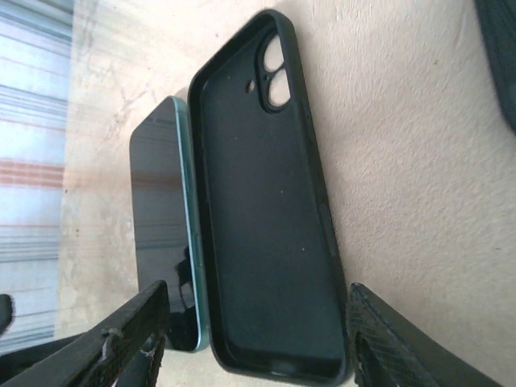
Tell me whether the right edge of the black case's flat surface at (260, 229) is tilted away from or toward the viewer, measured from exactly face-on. Toward the viewer.
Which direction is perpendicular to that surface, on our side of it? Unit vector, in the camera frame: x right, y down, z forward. x=-0.71, y=-0.07, z=-0.70
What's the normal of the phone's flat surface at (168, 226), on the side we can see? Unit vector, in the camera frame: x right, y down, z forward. x=-0.72, y=-0.04, z=-0.70
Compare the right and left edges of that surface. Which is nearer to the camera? The right edge.
